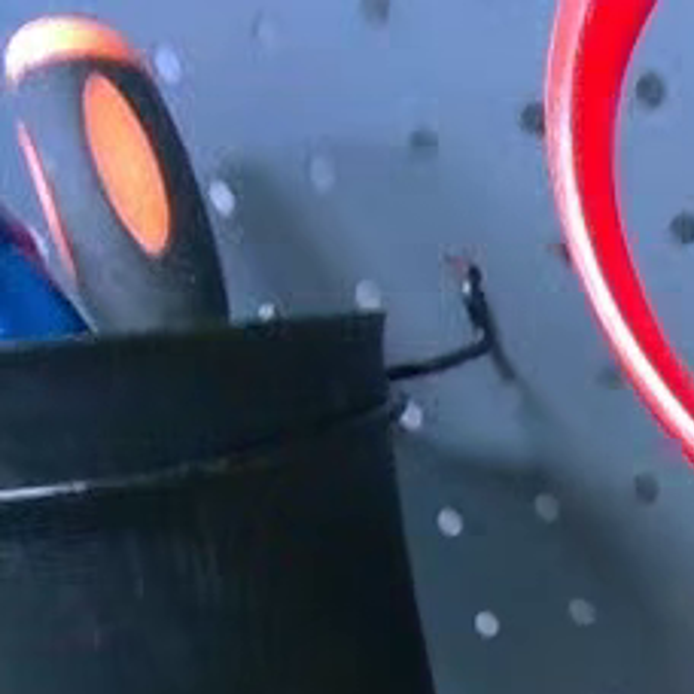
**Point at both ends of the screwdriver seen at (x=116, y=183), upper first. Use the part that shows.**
(x=61, y=16) and (x=162, y=331)

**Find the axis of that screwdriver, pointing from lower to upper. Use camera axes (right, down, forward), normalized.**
[-0.18, -0.98, 0.01]

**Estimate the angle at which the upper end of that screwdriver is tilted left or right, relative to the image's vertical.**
Left by 18 deg.

